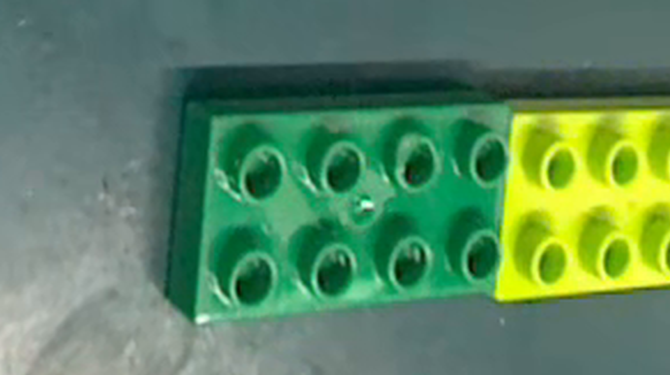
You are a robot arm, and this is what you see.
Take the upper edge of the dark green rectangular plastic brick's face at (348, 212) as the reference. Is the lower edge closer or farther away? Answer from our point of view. Farther away.
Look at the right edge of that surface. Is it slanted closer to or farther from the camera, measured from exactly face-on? Farther from the camera.
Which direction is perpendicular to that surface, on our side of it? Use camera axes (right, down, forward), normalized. (0.54, 0.26, -0.80)
